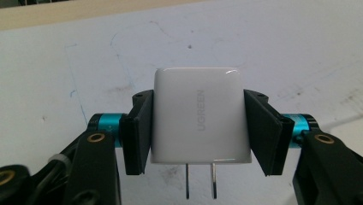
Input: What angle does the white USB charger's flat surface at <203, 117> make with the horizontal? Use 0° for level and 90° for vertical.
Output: 18°
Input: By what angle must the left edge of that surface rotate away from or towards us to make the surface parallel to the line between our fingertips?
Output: Turn it towards us by 1°
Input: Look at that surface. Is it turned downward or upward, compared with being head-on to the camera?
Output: Upward
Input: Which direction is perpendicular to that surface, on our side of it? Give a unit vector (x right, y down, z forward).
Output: [-0.01, -0.30, -0.95]
